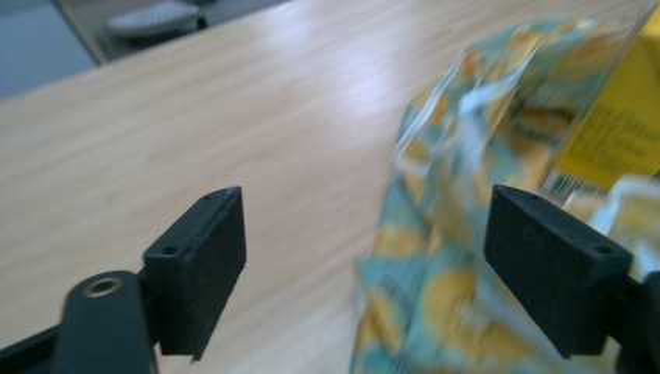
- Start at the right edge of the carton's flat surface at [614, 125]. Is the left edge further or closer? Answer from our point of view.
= further
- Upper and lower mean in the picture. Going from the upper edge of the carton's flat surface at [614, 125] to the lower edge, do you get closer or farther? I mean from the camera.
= farther
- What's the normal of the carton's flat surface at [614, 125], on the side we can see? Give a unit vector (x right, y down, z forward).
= [-0.63, 0.63, -0.46]
